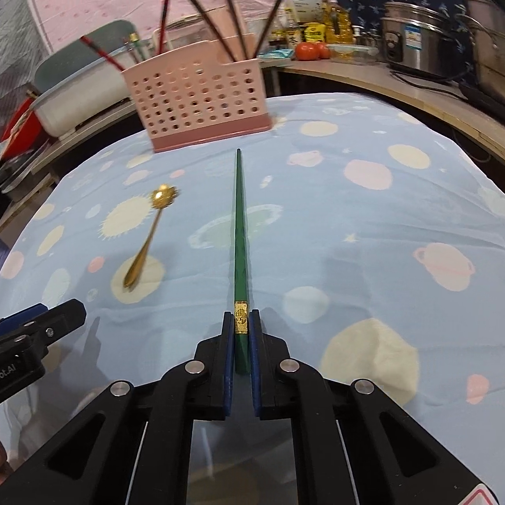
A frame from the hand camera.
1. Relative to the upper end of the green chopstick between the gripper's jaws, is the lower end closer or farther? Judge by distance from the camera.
Closer.
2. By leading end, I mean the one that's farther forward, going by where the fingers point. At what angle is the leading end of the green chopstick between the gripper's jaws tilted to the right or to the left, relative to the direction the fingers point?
1 degree to the left.
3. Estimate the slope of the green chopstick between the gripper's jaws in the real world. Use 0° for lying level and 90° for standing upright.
2 degrees.
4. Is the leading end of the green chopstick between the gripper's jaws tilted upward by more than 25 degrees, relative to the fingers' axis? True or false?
True.
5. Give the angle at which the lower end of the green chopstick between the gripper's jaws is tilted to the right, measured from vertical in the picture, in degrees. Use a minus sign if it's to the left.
1
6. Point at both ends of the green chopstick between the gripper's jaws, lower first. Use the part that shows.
(x=242, y=374) and (x=239, y=149)
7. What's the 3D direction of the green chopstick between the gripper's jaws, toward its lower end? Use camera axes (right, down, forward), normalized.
[0.04, 0.73, -0.68]
